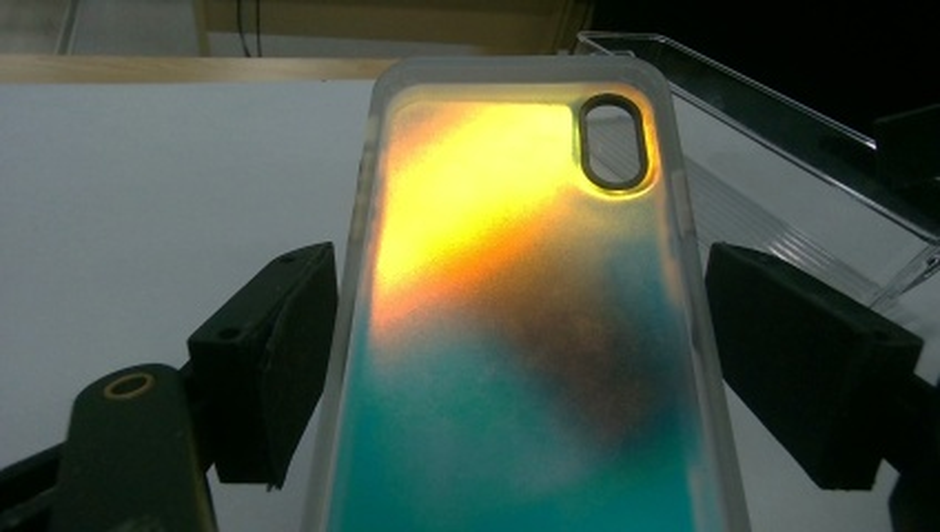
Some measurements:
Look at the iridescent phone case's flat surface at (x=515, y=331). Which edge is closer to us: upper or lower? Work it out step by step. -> Normal (right, down, forward): (-0.04, -0.41, -0.91)
Result: lower
